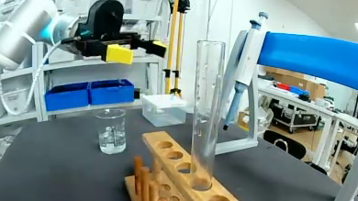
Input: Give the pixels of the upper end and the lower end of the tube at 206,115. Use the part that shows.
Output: 211,41 and 199,189
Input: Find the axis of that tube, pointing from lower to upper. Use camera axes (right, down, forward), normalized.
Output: (0.02, -0.97, -0.25)
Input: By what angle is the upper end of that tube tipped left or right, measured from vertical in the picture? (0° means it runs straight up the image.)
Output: 4 deg right
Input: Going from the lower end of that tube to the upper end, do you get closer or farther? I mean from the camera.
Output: closer
